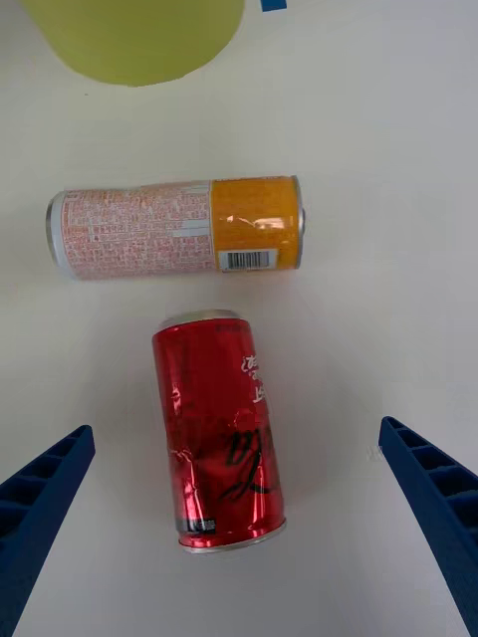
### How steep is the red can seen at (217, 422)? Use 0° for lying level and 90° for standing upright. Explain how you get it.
Ends: upper (201, 312); lower (234, 547)
Axis, lower to upper (right, down, forward): (-0.16, -0.96, 0.25)
Up: (-0.03, -0.25, -0.97)
Result: 0 degrees.

